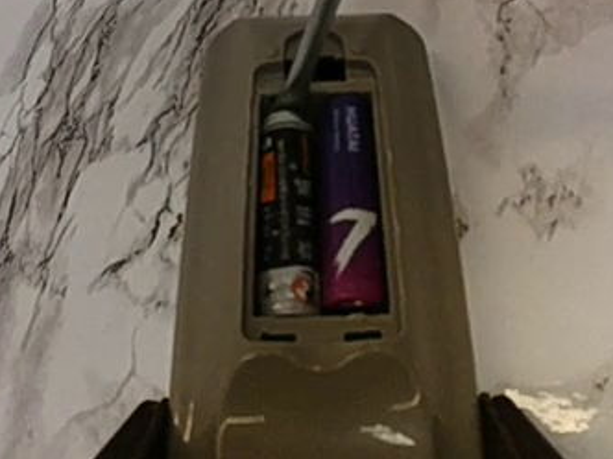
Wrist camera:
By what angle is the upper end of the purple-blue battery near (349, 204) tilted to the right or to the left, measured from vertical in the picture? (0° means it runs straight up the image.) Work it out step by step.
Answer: Ends: upper (343, 94); lower (355, 313)
Result: Left by 3 deg.
